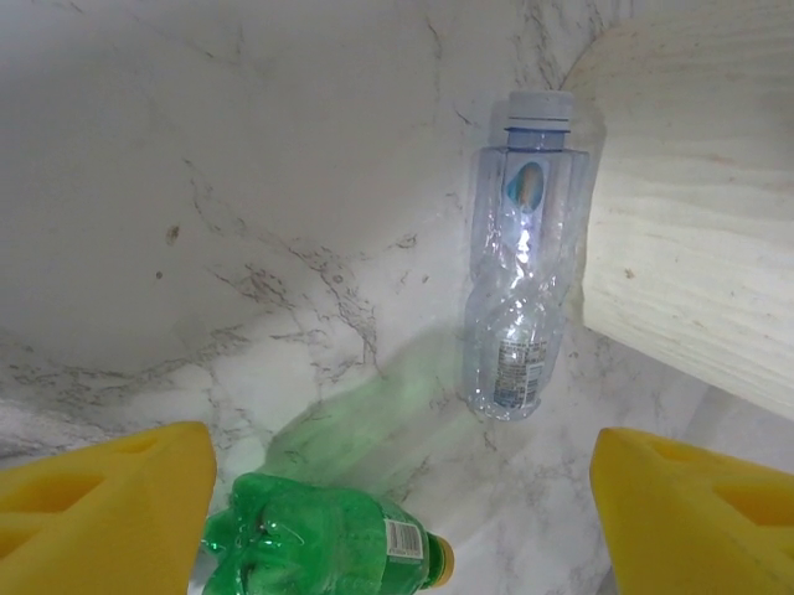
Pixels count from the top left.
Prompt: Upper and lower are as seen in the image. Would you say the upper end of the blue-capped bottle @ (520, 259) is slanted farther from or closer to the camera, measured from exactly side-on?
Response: closer to the camera

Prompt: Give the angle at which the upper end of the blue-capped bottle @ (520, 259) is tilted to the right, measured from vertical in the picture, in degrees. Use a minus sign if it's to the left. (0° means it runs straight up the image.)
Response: 8

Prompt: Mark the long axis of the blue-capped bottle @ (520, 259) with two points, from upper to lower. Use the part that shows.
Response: (544, 91) and (496, 418)

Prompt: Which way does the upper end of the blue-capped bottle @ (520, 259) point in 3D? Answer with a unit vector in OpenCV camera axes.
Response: x=0.08, y=-0.96, z=-0.27

